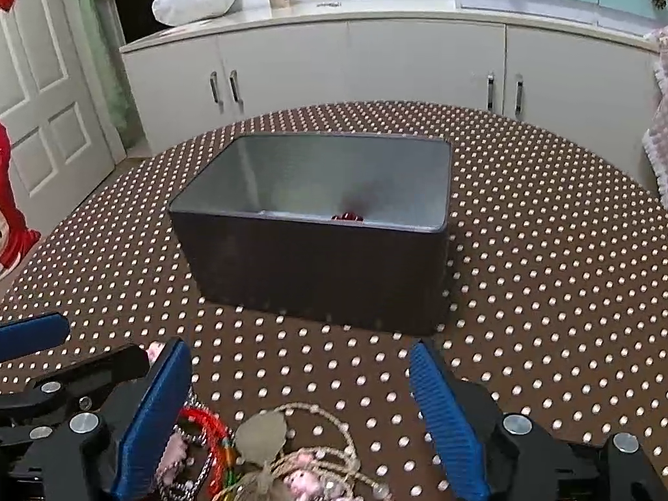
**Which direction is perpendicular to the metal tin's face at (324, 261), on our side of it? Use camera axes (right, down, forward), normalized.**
[-0.28, 0.63, -0.73]

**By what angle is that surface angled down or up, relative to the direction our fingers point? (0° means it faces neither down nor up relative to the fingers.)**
26° down

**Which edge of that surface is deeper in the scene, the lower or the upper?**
the lower edge

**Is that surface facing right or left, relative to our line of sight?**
left

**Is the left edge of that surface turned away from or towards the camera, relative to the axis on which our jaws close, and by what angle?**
20° away from the camera

